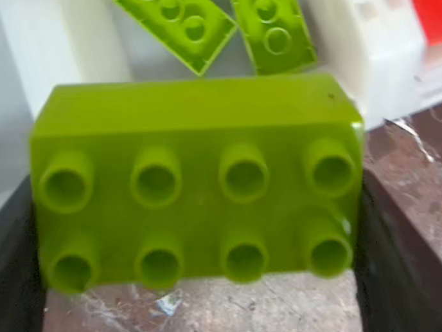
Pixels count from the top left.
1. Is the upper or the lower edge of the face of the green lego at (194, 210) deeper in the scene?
lower
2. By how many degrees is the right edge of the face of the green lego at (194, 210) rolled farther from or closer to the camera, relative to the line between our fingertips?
farther by 2 degrees
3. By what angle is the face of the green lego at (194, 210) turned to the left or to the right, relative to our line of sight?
right by 3 degrees
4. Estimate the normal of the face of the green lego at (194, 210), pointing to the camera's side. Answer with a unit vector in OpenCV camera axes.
[0.09, 0.54, -0.84]
